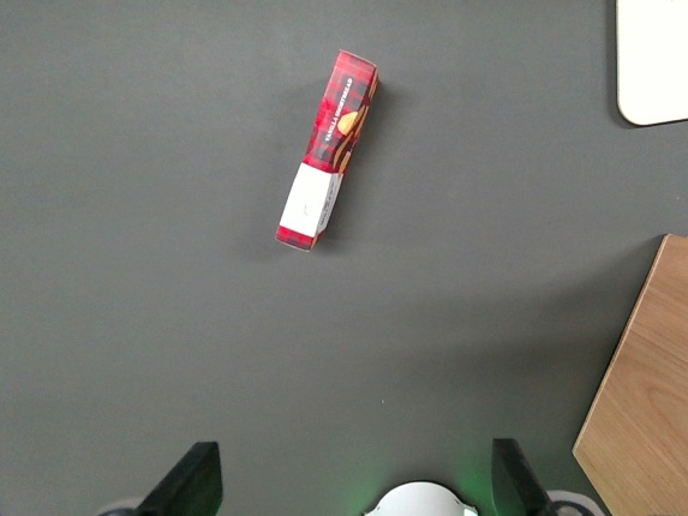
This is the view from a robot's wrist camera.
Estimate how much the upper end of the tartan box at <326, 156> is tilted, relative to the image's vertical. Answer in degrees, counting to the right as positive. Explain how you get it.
Ends: upper <361, 59>; lower <294, 246>
Result: 20

